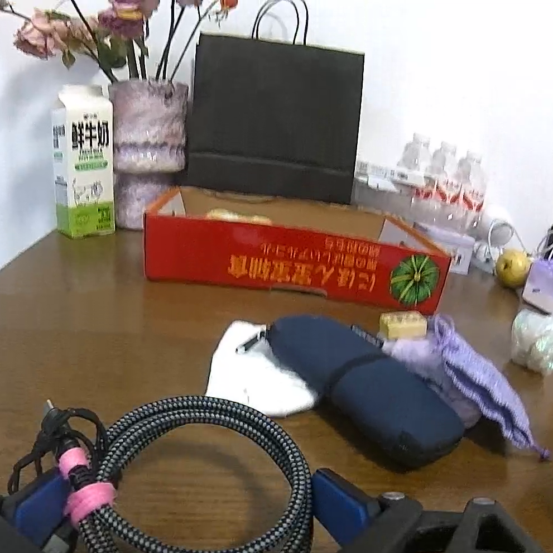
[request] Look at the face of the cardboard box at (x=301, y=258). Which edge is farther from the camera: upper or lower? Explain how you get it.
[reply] Normal (right, down, forward): [0.06, 0.36, -0.93]
Result: Lower.
